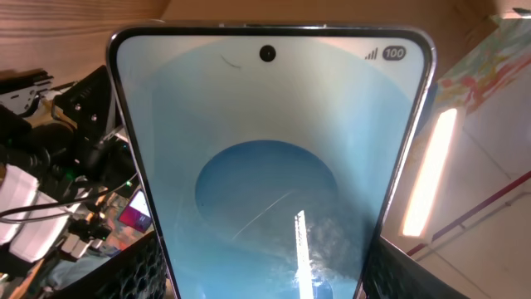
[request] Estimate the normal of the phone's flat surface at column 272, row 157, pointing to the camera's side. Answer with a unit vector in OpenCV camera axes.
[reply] (-0.02, 0.48, -0.87)
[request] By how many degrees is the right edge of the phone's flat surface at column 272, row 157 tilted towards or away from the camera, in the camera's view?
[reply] 0 deg.
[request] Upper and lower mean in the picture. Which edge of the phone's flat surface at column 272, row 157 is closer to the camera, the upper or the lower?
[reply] The upper edge.
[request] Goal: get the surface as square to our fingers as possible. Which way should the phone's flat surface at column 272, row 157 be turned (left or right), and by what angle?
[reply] Turn it right by 1 deg.
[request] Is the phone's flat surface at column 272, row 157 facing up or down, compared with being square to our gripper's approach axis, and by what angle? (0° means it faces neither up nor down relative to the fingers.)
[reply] Down by 3 deg.
